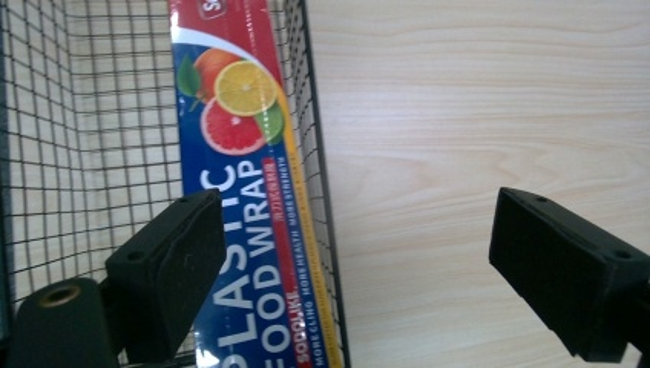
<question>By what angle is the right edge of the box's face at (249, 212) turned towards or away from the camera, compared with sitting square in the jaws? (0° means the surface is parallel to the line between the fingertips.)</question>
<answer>6° away from the camera</answer>
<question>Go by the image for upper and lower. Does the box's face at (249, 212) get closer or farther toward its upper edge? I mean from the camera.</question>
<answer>Farther</answer>
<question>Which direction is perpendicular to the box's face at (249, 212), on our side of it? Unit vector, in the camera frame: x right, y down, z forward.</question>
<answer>[0.11, -0.34, -0.93]</answer>
